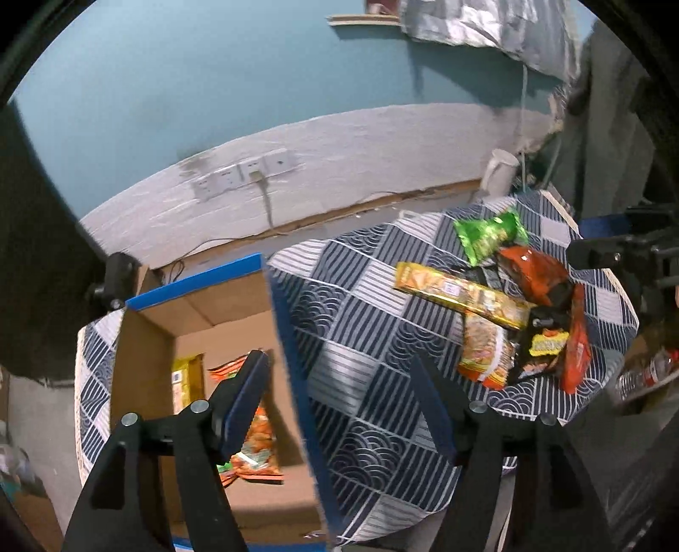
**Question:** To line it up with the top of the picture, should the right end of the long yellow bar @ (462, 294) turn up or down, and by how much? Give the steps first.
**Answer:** Ends: right (529, 318); left (394, 271)
Result: Turn it up by 19 deg

